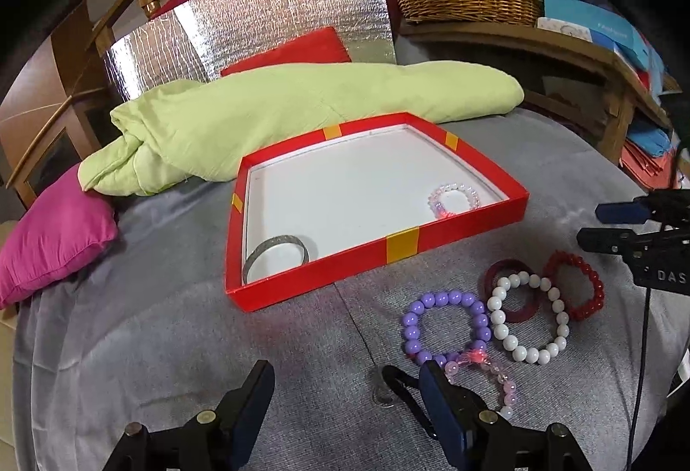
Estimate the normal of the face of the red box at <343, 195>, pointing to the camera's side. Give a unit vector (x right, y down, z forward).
(-0.20, -0.73, -0.65)
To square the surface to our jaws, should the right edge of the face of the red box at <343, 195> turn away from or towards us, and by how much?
Turn it 13 degrees away from us
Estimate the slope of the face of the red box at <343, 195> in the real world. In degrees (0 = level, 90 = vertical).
1 degree
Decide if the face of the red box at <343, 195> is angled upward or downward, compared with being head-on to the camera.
Up
